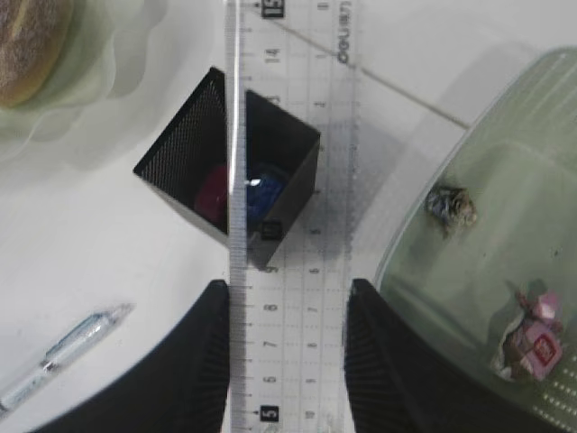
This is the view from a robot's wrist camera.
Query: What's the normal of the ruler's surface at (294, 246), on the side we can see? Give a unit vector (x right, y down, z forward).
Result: x=0.05, y=0.22, z=-0.97
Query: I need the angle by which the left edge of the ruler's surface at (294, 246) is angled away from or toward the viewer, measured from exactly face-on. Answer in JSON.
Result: {"direction": "toward", "degrees": 4}
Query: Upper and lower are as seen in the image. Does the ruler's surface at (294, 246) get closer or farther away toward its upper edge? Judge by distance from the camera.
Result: Closer
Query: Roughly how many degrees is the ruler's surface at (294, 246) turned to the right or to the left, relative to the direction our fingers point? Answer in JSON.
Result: {"direction": "right", "degrees": 1}
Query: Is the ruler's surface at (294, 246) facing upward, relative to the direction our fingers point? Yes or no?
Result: Yes
